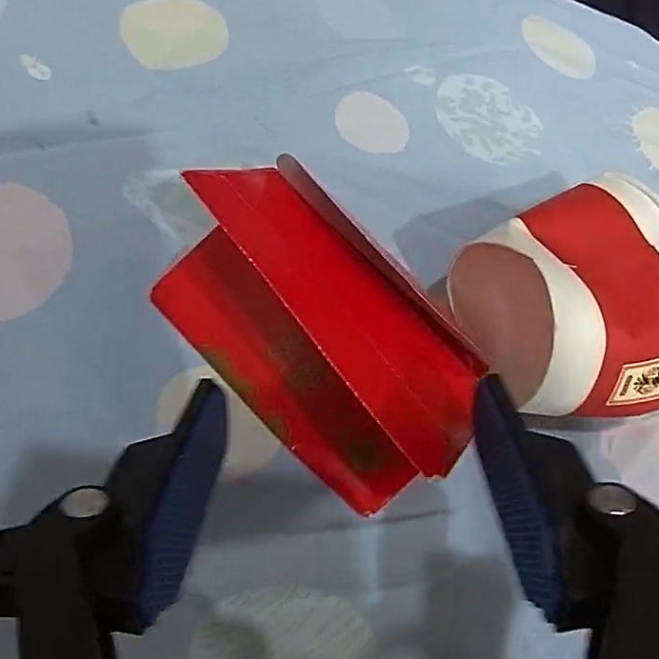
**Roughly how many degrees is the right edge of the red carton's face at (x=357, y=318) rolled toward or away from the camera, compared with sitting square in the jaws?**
31 degrees away from the camera.

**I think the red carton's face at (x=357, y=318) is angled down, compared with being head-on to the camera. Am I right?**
No.

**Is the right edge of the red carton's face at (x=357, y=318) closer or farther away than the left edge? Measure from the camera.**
Farther away.

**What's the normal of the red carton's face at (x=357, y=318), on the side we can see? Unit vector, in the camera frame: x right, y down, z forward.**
[0.51, -0.52, -0.68]

